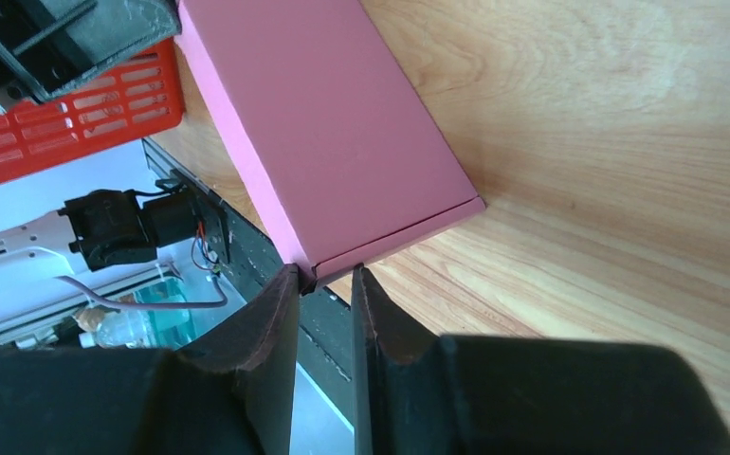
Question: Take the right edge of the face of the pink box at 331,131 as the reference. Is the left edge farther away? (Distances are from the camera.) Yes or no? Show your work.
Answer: Normal (right, down, forward): [0.37, -0.36, -0.86]
Result: No.

